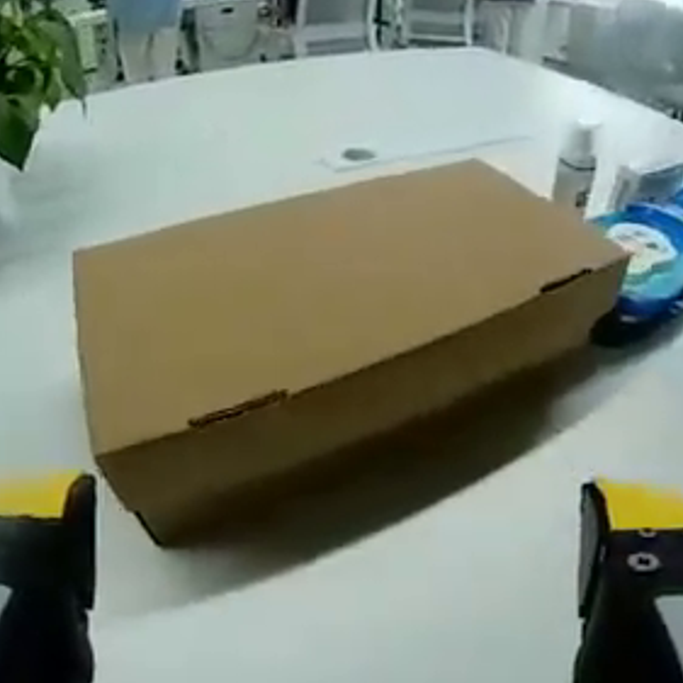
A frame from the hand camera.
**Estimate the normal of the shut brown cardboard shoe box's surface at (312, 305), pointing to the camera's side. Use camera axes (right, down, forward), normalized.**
(-0.01, -0.72, -0.69)

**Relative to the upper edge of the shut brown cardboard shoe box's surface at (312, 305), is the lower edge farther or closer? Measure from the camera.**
Closer.

